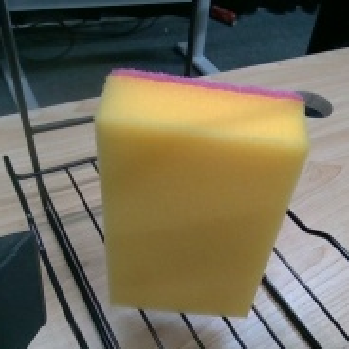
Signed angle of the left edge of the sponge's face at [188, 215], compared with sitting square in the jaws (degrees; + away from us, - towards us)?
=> 2
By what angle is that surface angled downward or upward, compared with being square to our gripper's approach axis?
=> down by 28°
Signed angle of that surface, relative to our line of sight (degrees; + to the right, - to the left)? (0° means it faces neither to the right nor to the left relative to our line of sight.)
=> -3
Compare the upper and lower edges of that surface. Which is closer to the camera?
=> upper
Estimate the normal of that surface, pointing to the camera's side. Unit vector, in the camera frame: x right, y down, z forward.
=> x=-0.07, y=0.63, z=-0.77
